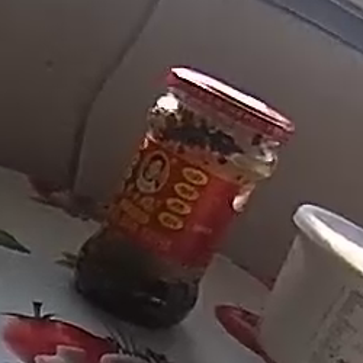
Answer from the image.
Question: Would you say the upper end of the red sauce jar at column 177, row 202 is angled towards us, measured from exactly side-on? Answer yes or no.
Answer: yes

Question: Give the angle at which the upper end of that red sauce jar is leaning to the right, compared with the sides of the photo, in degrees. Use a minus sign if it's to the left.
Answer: 27

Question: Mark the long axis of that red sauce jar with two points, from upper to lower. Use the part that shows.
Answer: column 236, row 89 and column 118, row 316

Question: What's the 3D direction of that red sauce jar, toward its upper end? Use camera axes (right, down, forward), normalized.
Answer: (0.44, -0.88, -0.20)

